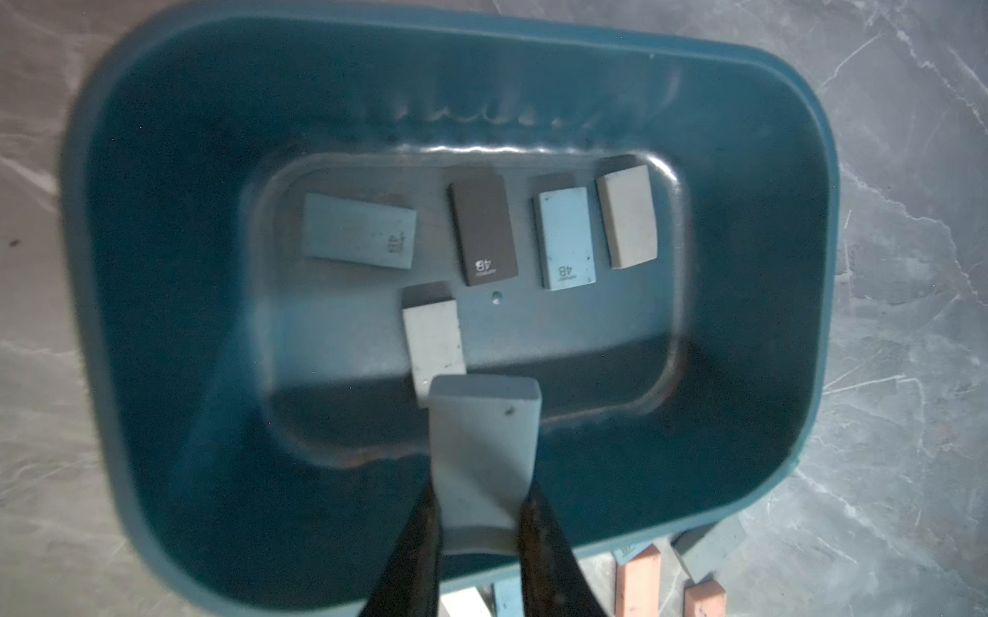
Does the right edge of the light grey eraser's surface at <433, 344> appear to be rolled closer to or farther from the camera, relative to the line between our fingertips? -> farther
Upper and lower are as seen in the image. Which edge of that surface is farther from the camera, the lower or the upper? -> lower
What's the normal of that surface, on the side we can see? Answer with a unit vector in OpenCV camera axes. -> x=0.26, y=0.13, z=-0.96
